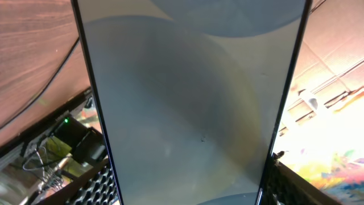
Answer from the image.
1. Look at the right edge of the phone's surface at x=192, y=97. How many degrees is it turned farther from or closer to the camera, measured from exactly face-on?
4 degrees farther from the camera
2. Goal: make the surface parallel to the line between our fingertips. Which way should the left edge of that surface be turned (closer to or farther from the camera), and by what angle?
turn it 1 degree farther from the camera
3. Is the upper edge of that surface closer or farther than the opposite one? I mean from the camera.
closer
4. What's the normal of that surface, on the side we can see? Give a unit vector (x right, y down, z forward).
x=0.02, y=0.40, z=-0.92
